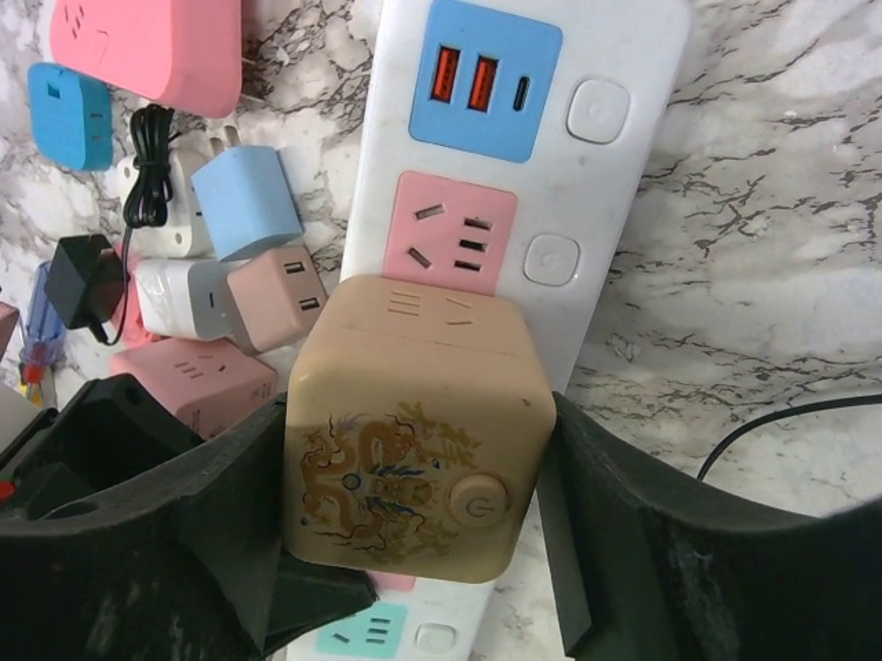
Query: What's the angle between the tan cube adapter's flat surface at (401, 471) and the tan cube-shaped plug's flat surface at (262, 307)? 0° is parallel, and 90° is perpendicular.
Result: 29 degrees
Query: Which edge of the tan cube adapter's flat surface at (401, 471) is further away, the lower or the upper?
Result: Lower
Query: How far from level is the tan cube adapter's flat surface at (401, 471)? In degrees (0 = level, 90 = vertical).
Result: 33 degrees
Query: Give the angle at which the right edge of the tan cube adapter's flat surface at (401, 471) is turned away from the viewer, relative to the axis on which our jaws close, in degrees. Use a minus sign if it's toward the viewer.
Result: 1
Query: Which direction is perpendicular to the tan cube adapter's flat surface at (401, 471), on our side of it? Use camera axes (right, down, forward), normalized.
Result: [0.00, 0.33, -0.94]
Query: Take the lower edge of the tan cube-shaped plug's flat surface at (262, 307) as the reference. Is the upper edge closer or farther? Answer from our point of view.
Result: Closer
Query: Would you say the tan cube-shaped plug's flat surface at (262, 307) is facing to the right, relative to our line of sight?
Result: No
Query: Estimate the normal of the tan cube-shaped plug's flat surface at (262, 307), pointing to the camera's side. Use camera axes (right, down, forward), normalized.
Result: [-0.47, 0.21, -0.86]
